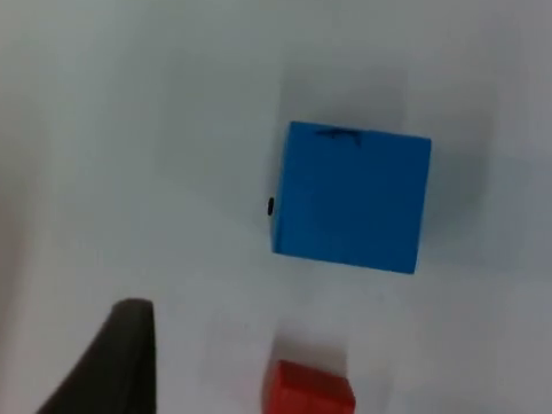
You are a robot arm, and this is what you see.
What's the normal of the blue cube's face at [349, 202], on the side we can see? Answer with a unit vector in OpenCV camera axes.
x=0.01, y=0.01, z=-1.00
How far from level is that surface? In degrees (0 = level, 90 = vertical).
1 deg
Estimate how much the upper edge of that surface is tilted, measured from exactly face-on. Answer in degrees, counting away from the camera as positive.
0
